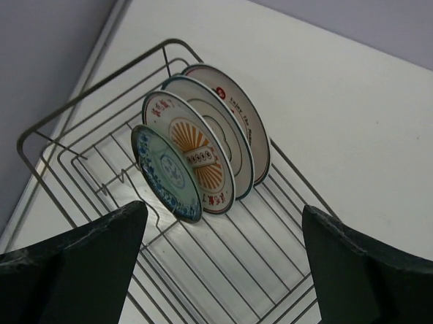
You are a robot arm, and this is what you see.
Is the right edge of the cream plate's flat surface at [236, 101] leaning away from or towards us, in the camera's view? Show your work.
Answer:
Normal (right, down, forward): (-0.63, 0.35, -0.69)
Result: Towards.
